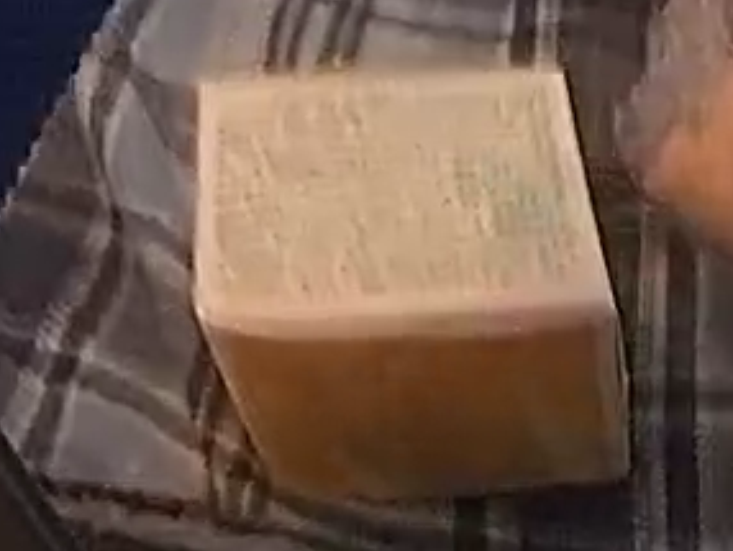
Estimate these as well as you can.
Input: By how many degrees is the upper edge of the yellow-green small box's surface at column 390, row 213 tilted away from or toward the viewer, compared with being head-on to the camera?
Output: 34° away from the viewer
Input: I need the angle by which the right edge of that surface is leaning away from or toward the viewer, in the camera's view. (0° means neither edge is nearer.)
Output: 7° toward the viewer
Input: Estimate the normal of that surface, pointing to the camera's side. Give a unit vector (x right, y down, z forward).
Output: x=-0.11, y=-0.53, z=-0.84
